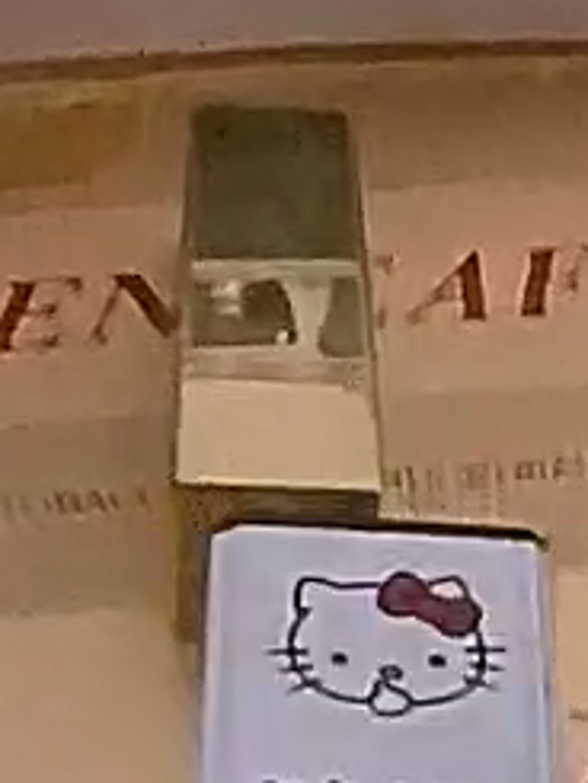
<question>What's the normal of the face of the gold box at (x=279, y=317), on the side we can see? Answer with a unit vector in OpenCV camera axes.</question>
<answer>(0.07, -0.73, -0.68)</answer>
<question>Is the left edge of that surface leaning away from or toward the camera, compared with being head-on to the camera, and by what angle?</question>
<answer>Toward by 6 degrees</answer>
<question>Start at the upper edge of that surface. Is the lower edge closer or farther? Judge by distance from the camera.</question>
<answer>Closer</answer>
